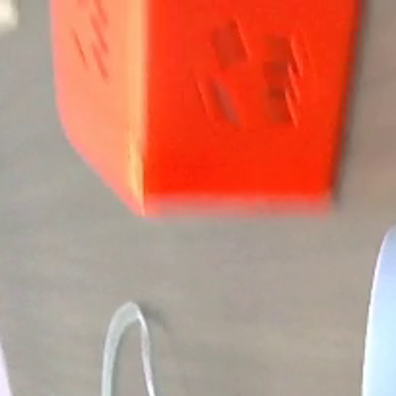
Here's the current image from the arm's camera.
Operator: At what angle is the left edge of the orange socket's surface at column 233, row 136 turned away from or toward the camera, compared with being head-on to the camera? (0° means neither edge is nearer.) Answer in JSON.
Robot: {"direction": "toward", "degrees": 25}
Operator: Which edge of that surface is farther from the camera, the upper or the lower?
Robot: Lower.
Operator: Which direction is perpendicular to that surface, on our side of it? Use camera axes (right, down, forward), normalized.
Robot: (0.37, 0.35, -0.86)
